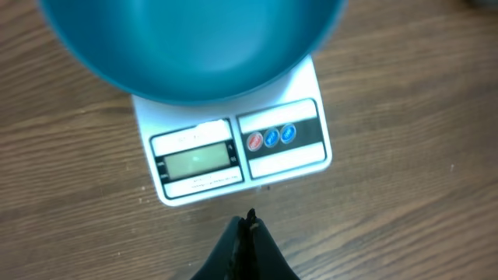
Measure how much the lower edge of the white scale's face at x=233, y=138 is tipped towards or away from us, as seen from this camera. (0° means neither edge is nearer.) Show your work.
Normal (right, down, forward): [0.06, 0.08, -1.00]
Result: Away from us by 4 deg

